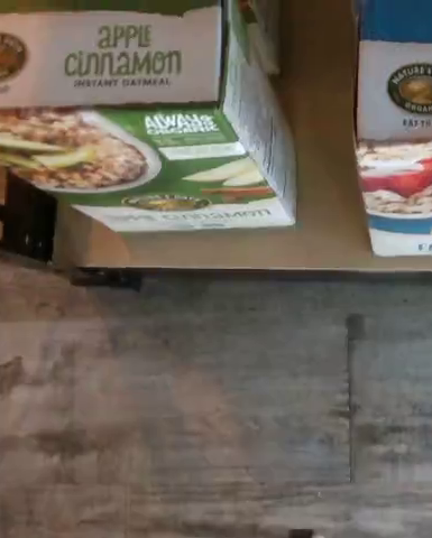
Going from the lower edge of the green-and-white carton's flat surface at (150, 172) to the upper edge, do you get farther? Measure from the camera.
no
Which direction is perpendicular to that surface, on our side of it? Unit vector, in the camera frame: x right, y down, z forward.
(-0.01, 0.98, -0.19)
